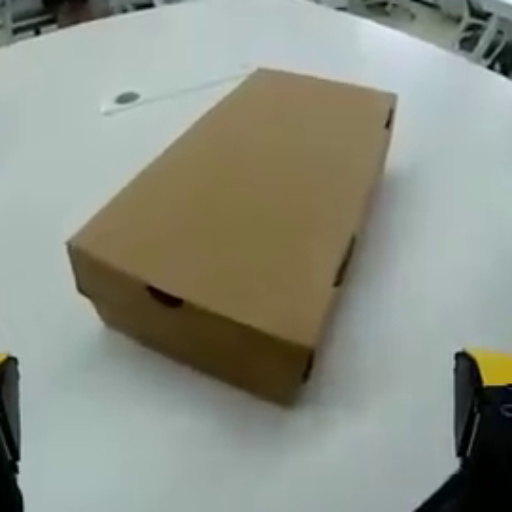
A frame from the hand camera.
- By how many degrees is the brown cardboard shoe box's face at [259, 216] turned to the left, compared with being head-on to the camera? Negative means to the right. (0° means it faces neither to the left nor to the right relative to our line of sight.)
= -2
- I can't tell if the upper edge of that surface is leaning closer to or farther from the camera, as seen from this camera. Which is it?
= farther from the camera
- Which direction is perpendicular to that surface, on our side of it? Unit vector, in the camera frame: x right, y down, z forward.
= [0.01, -0.66, -0.75]
